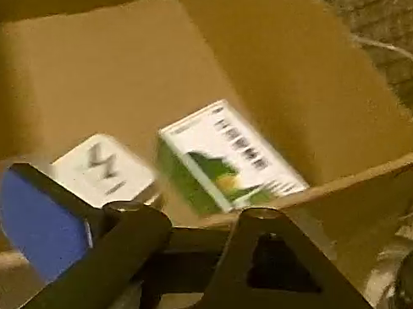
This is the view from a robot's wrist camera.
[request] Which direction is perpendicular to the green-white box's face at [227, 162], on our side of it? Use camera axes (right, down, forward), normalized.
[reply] x=0.12, y=-0.66, z=-0.74
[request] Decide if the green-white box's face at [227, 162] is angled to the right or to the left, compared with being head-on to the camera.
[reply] To the right
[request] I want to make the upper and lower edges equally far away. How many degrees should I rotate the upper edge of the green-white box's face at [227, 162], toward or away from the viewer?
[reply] Turn it toward the viewer by 41°
